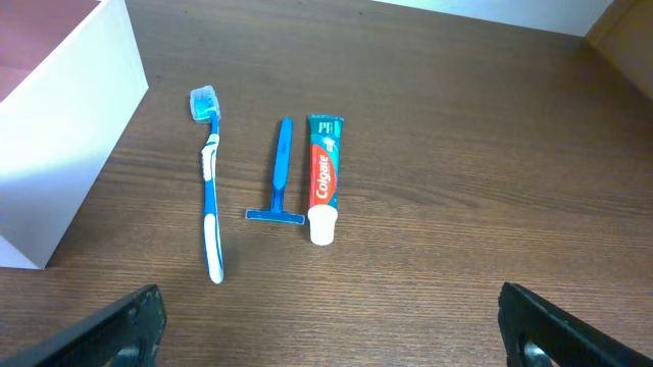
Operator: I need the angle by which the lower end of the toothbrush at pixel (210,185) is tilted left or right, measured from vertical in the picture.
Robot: Right by 1 degree.
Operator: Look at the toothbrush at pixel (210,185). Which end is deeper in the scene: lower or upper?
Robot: The upper end.
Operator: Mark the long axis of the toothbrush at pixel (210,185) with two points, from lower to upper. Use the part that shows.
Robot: (212,284) and (208,86)
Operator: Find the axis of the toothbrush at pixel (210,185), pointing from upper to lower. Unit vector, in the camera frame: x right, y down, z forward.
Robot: (0.23, 0.77, -0.59)
